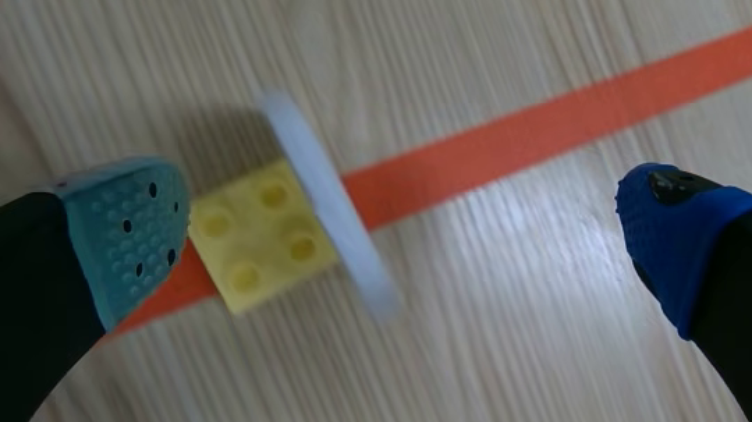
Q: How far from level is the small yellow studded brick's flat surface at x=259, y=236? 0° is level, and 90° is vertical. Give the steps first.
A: Normal (right, down, forward): x=0.15, y=0.08, z=-0.99
Up: x=0.17, y=0.01, z=-0.98
Result: 4°.
